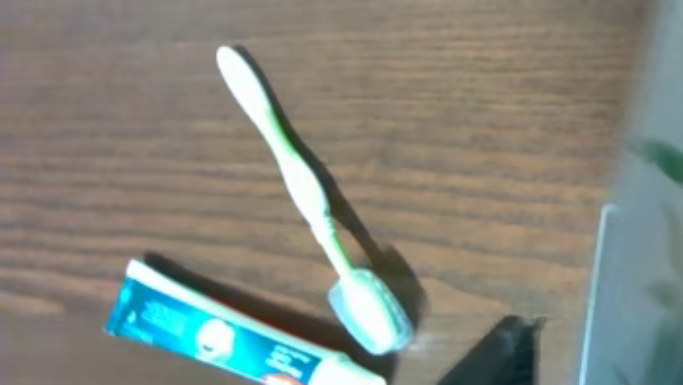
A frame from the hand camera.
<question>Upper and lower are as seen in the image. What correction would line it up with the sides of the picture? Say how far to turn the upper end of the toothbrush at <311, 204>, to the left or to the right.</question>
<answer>Turn it 28° right.</answer>
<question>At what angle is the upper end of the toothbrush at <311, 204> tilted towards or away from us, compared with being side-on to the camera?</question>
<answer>39° away.</answer>
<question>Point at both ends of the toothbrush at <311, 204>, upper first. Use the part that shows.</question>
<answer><227, 45> and <391, 354></answer>
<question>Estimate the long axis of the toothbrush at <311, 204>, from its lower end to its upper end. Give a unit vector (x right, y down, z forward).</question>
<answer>[-0.38, -0.71, 0.59]</answer>
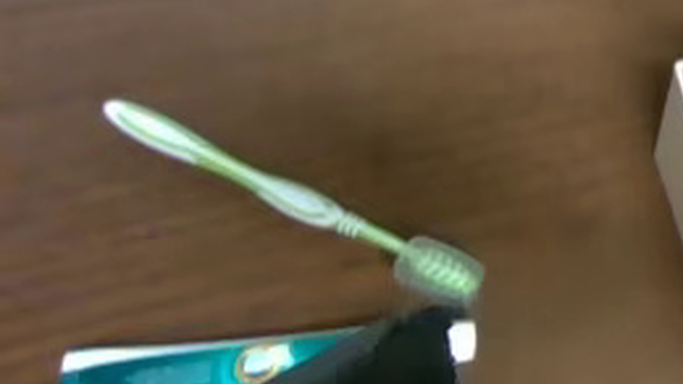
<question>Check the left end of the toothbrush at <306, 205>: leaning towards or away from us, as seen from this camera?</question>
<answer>Away.</answer>
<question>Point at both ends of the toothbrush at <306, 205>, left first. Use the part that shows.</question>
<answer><102, 107> and <479, 287></answer>
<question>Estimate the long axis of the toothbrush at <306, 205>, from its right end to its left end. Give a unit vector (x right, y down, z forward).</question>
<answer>[-0.77, -0.44, 0.46]</answer>
